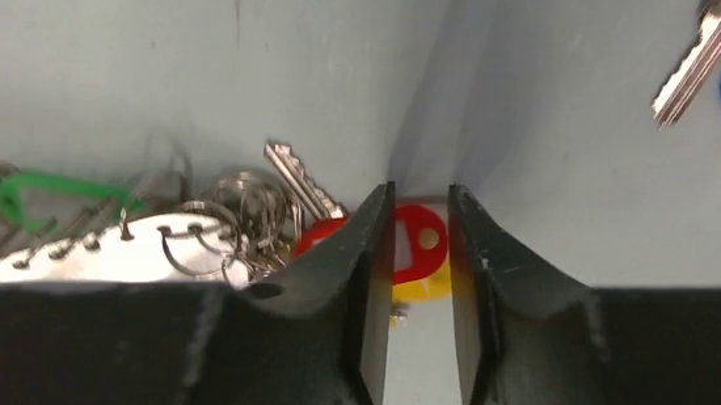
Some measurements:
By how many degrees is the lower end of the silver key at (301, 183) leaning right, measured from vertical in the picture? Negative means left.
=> 39
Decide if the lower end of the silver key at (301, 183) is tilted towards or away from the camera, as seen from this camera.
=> away from the camera
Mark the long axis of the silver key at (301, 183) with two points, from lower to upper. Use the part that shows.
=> (334, 224) and (268, 141)
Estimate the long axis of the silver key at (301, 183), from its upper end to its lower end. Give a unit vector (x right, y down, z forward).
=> (0.57, 0.74, 0.35)
